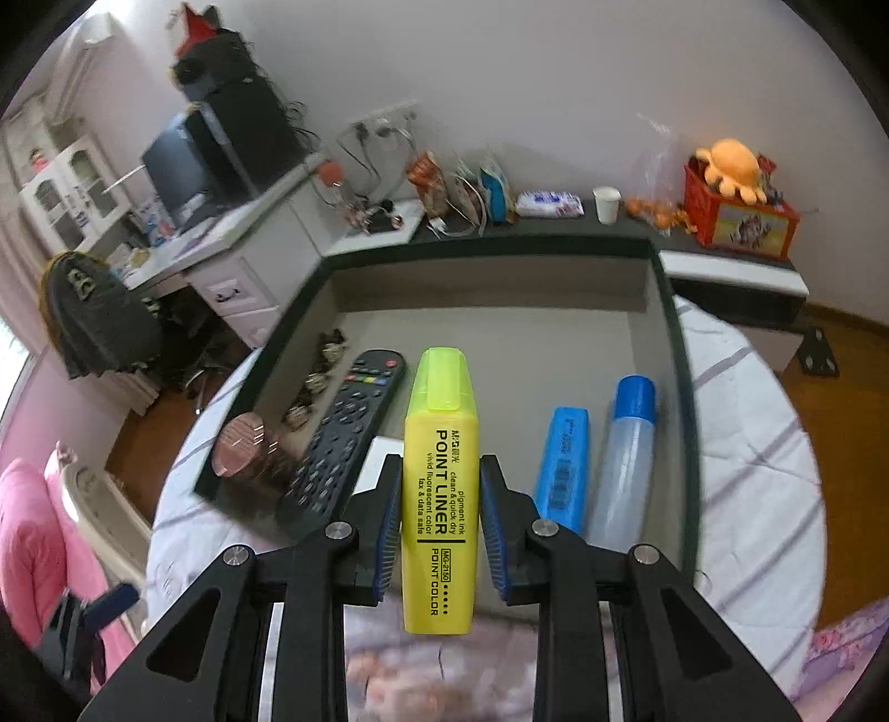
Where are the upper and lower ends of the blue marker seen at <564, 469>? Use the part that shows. <571, 407> and <554, 531>
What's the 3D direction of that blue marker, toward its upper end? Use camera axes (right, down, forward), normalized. x=0.28, y=-0.75, z=0.60
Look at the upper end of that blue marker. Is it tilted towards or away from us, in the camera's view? Away
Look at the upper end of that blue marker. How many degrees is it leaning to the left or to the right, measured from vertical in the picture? 8 deg right
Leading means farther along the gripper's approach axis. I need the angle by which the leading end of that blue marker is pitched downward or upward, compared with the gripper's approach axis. 40 deg up
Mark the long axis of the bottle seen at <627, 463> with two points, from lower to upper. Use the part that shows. <609, 550> and <636, 375>
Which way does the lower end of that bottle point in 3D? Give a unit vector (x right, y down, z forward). x=-0.32, y=0.84, z=-0.45
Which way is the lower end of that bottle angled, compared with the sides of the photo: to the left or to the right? Left
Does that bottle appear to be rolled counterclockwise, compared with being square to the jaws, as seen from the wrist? No
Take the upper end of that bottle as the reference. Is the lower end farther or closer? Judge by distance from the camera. Closer
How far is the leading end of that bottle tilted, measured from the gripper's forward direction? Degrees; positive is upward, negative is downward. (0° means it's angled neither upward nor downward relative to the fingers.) 51
